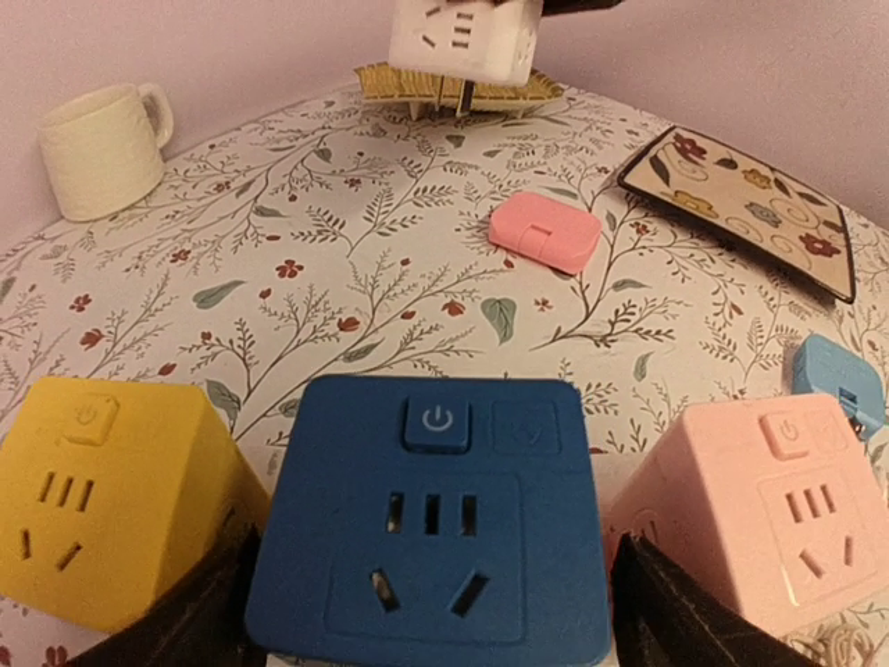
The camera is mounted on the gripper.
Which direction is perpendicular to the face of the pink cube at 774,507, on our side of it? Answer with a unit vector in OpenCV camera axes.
[0.03, -0.69, -0.72]
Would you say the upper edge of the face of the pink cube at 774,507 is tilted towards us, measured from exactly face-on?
No
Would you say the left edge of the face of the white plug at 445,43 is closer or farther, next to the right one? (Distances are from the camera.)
Farther
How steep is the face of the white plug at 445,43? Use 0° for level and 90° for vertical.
77°
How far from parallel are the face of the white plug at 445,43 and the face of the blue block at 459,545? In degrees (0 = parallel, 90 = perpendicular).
78°
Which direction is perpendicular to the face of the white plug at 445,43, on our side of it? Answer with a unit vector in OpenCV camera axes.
[-0.39, 0.48, -0.79]
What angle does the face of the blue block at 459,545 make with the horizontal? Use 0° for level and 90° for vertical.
5°
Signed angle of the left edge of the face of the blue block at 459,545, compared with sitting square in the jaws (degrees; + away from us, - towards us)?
1
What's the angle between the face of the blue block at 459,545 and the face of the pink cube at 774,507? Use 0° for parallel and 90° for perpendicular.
3°
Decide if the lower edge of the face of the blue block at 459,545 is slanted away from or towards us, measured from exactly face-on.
Towards us
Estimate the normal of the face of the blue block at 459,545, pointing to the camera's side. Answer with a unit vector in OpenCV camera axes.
[-0.01, -0.72, -0.70]
